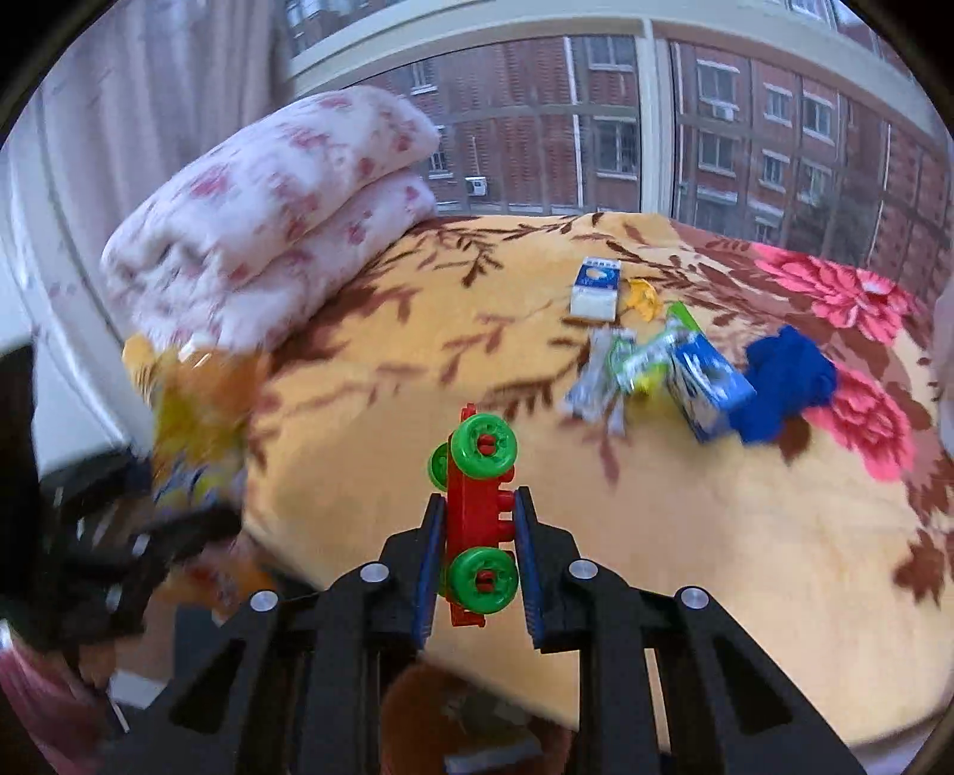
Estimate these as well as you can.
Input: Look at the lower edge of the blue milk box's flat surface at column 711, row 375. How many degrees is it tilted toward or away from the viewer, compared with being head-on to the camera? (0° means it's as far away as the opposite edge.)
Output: Toward by 43 degrees.
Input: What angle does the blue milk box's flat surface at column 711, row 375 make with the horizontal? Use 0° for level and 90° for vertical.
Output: 8 degrees.
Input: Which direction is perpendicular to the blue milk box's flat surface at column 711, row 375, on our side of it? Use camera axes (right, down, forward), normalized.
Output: [-0.25, -0.63, -0.73]
